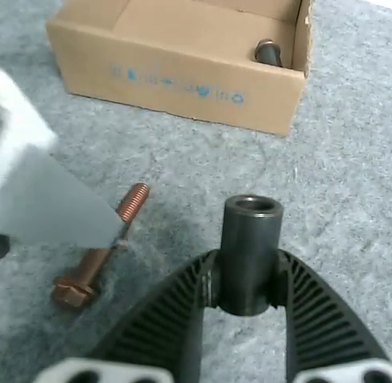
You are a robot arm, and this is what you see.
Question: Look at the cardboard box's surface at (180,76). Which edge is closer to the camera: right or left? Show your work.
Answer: Normal (right, down, forward): x=-0.21, y=0.81, z=-0.55
Result: The right edge

